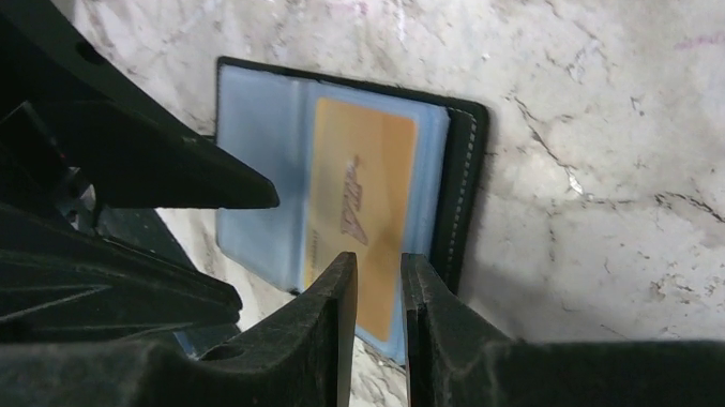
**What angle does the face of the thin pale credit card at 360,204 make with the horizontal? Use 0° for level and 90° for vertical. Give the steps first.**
Normal (right, down, forward): [-0.72, 0.13, -0.68]
Up: [-0.70, 0.16, -0.70]
Result: 2°

